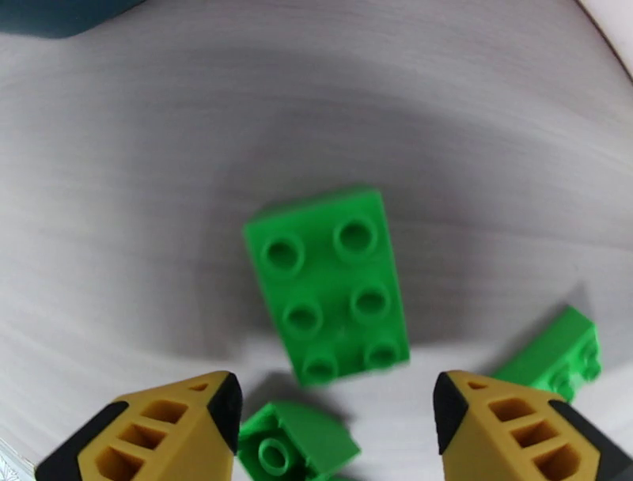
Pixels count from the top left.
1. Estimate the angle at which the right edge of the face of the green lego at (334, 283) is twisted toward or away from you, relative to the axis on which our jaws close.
2 deg away
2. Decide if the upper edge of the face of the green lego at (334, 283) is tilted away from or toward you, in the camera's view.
toward
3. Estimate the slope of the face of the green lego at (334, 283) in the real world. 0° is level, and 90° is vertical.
0 deg
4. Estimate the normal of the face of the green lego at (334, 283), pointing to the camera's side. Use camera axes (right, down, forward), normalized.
[0.02, 0.27, -0.96]
